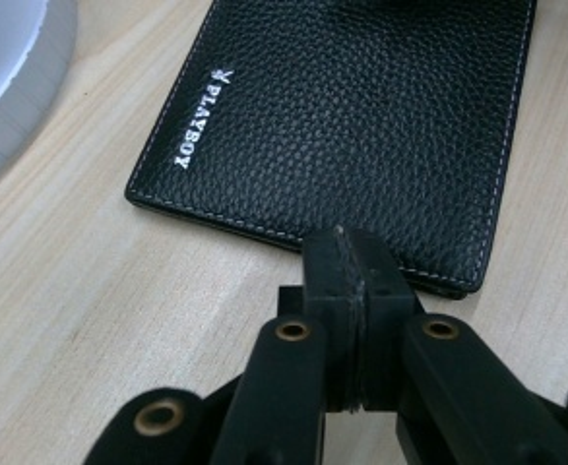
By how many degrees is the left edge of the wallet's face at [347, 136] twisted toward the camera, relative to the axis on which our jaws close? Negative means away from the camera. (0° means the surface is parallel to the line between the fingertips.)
-1
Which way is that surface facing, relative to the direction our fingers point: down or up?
Up.
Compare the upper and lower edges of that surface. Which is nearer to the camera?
Lower.
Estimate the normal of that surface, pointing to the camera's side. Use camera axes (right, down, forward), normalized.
(-0.06, -0.31, -0.95)
